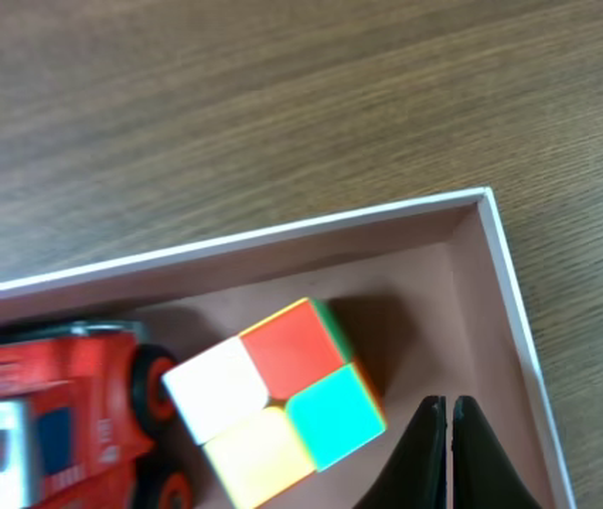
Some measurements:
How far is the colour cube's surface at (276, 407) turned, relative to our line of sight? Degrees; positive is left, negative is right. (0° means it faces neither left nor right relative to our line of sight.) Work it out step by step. Normal (right, down, forward): [-0.24, -0.07, -0.97]
Result: 16
